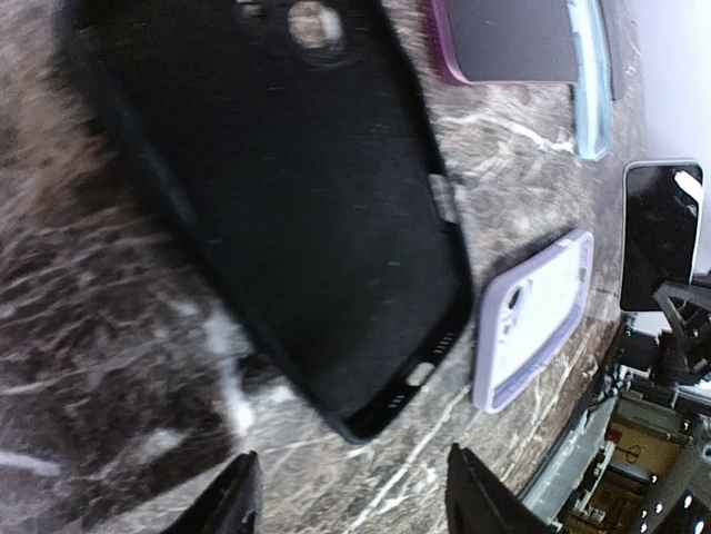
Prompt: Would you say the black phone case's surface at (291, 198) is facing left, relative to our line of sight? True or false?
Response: False

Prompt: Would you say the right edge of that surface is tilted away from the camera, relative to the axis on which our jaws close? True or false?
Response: True

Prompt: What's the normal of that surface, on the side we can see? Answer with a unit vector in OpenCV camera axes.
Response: (0.64, 0.20, -0.74)

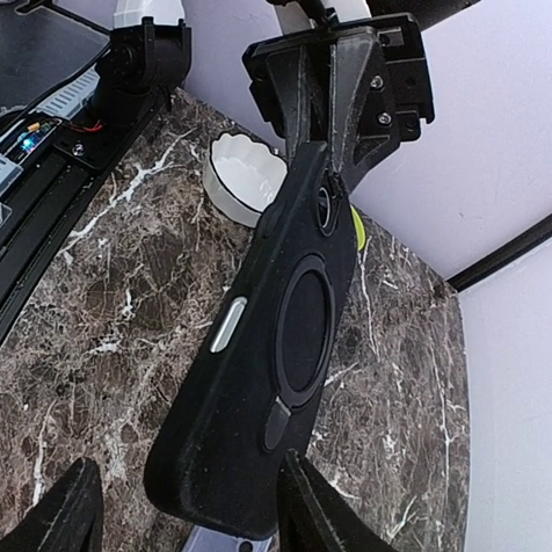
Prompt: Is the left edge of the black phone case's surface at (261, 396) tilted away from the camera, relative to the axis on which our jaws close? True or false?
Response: False

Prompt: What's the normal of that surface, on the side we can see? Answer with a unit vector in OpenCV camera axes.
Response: (0.88, -0.01, -0.47)

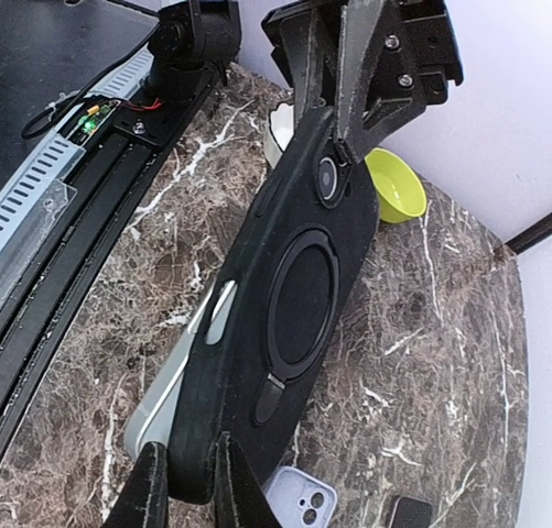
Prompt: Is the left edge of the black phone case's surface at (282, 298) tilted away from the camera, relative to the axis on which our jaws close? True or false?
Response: False

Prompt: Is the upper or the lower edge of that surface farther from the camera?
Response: The lower edge

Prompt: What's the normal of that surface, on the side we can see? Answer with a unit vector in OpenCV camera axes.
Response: (0.83, 0.13, -0.54)

